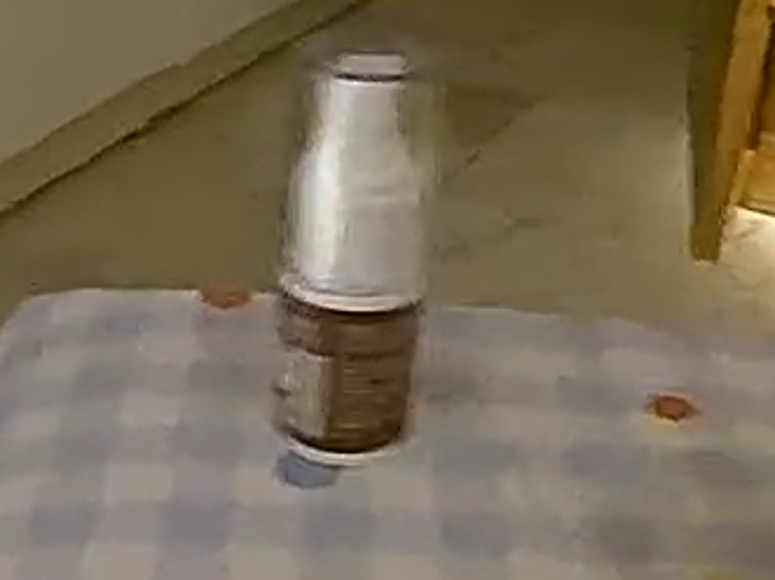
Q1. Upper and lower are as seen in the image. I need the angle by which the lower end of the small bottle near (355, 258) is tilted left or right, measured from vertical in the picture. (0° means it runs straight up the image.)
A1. left by 5 deg

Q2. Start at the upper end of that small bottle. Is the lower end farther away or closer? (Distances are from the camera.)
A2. farther away

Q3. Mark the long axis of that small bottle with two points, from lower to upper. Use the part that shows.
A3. (336, 466) and (374, 50)

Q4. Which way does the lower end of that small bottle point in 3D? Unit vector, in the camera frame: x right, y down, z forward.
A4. x=-0.10, y=0.93, z=0.34

